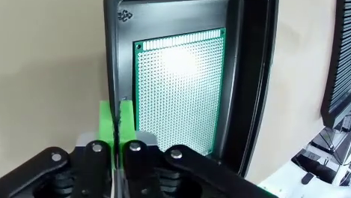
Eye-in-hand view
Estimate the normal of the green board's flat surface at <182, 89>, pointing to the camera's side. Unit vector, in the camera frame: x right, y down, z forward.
[0.55, 0.40, -0.73]

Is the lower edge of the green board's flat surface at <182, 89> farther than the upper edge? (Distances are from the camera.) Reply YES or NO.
YES

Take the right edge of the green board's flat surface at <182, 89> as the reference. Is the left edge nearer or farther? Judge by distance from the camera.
nearer

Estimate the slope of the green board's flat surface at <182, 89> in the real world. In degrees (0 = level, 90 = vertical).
3 degrees

